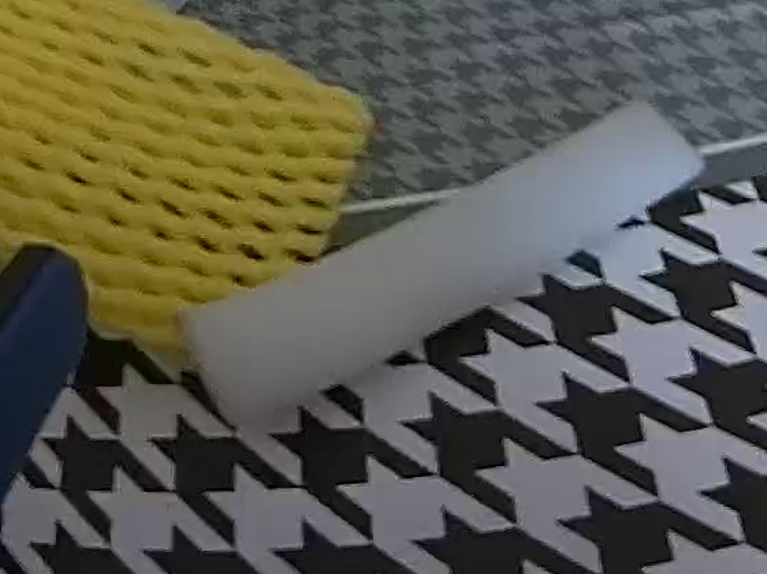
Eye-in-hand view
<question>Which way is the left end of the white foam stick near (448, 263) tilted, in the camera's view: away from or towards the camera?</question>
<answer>Towards the camera</answer>
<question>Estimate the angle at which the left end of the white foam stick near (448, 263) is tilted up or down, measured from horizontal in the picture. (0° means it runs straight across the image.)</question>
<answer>Down by 29 degrees</answer>
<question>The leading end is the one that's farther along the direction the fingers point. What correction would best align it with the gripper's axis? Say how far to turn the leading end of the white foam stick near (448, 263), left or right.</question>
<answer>Turn it left by 61 degrees</answer>
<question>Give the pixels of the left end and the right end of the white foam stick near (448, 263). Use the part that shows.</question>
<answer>(207, 386) and (682, 126)</answer>
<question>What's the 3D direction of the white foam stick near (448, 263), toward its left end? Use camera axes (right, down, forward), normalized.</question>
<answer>[-0.86, 0.46, -0.20]</answer>
